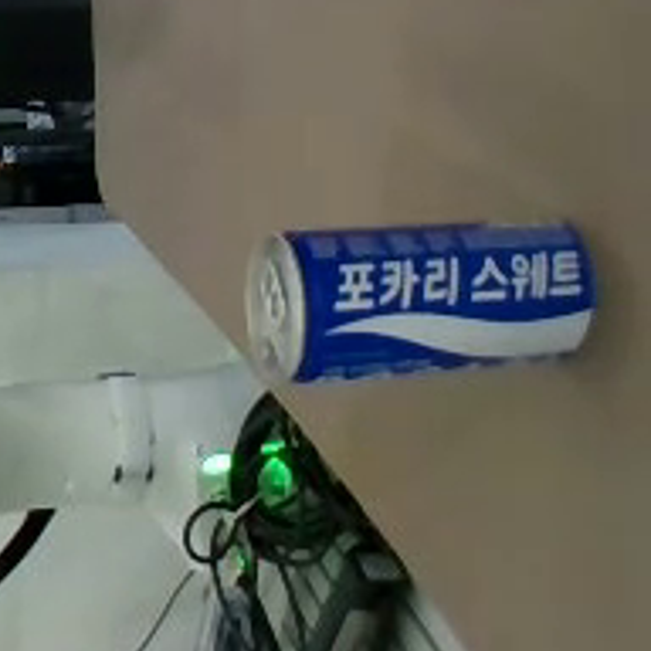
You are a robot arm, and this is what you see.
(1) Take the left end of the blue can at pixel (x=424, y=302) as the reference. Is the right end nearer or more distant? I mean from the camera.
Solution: More distant.
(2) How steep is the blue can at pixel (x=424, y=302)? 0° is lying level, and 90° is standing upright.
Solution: 88°.
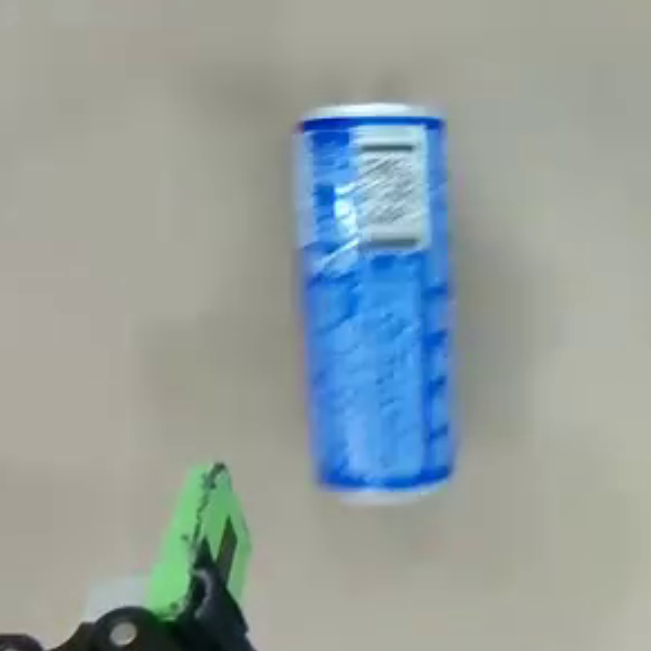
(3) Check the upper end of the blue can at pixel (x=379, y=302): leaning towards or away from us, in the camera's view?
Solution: Towards.
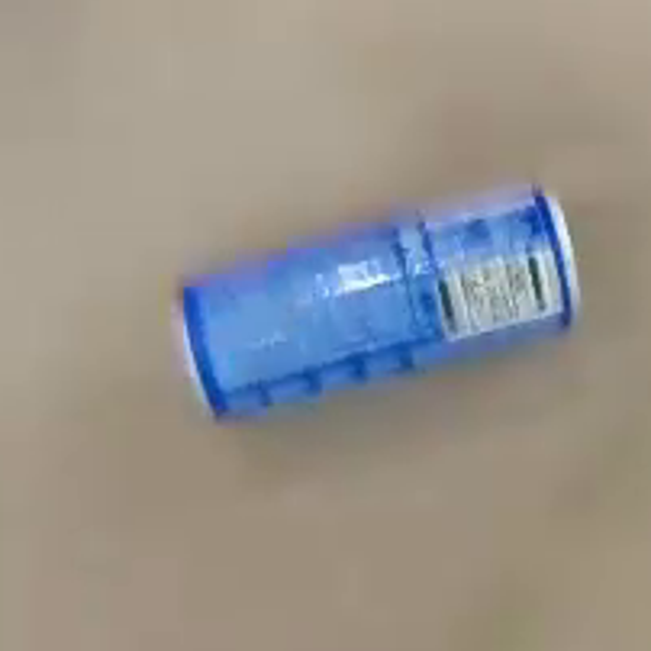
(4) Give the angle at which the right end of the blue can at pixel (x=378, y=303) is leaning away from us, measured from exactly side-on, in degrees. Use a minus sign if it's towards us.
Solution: -1
